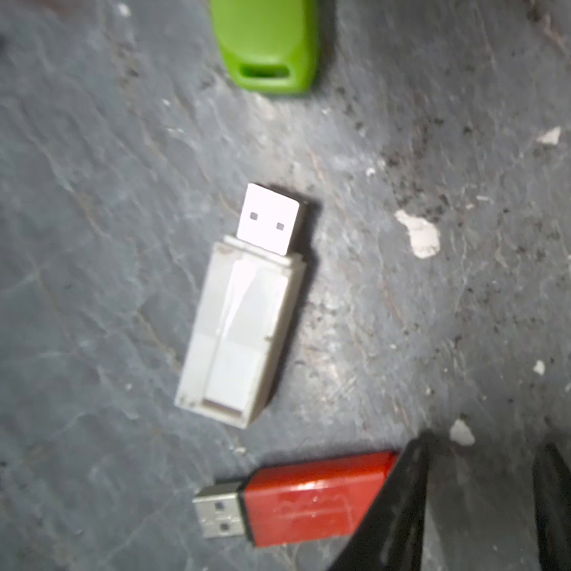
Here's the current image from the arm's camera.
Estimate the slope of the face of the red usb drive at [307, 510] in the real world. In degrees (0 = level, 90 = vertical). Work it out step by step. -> Normal (right, down, forward): x=-0.47, y=0.25, z=-0.85
Up: x=-0.44, y=0.24, z=-0.86
Result: 2°
